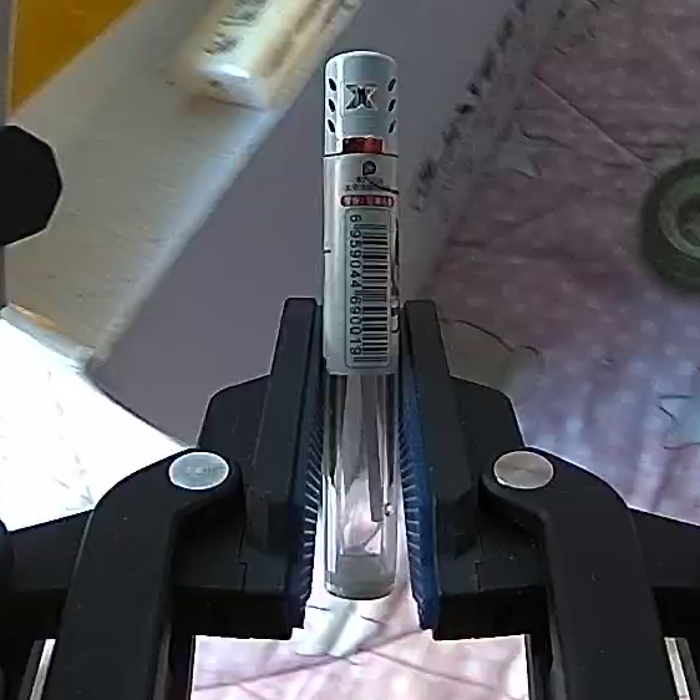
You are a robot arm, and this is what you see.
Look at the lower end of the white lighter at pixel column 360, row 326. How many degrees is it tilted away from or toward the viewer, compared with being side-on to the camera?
4° away from the viewer

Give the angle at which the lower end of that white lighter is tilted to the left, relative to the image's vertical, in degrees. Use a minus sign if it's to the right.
0

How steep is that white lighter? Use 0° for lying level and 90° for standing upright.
28°

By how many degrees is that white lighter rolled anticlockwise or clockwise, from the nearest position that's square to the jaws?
1° anticlockwise

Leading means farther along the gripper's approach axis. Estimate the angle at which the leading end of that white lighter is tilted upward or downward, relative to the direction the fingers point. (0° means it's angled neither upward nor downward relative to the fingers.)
64° upward

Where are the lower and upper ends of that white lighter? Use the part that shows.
column 362, row 598 and column 358, row 51

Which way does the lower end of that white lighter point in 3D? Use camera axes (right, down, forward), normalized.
(0.01, 1.00, 0.10)

